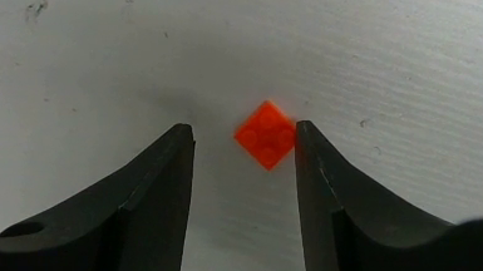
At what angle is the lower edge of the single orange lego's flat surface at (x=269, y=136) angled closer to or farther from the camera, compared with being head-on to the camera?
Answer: farther by 9°
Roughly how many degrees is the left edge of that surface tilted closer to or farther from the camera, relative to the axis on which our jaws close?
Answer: closer by 1°
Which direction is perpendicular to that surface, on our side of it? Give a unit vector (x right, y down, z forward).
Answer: x=-0.04, y=0.15, z=-0.99
